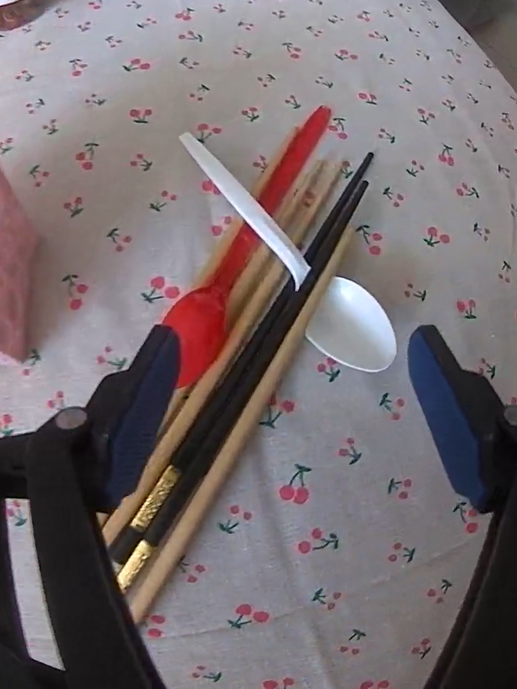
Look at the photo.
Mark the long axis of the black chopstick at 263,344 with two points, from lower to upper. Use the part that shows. 147,526 and 374,154
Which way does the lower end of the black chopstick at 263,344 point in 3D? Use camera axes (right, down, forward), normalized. x=-0.50, y=0.82, z=-0.28
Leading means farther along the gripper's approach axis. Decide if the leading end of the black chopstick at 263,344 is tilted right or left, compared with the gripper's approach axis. right
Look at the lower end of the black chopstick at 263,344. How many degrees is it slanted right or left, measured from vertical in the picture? left by 31 degrees
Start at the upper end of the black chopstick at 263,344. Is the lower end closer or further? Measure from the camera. closer
